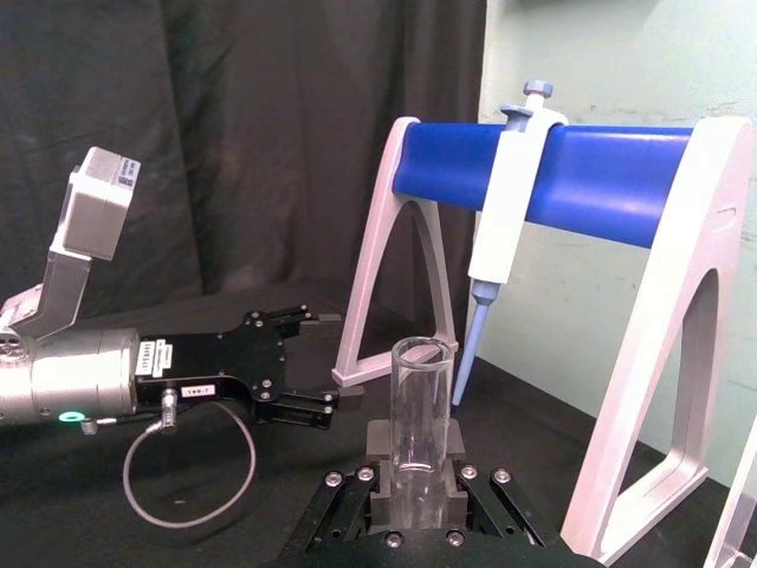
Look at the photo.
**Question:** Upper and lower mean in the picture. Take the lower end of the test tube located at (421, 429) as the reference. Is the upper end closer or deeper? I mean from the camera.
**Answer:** Closer

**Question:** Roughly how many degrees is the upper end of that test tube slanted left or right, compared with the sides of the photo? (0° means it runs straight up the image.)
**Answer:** Right by 4 degrees

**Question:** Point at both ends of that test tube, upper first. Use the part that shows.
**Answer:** (427, 337) and (413, 530)

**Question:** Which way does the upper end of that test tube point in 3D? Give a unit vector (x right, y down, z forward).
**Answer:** [0.04, -0.97, -0.24]

